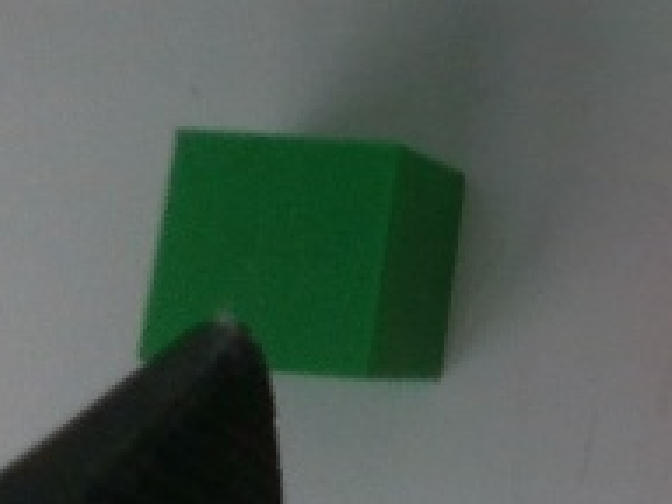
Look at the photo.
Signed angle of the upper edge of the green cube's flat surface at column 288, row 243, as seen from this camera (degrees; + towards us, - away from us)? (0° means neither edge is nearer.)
-8
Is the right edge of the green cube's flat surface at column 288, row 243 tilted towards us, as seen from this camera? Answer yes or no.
yes
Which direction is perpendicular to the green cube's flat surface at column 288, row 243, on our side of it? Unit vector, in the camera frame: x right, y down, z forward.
[-0.33, -0.13, -0.94]
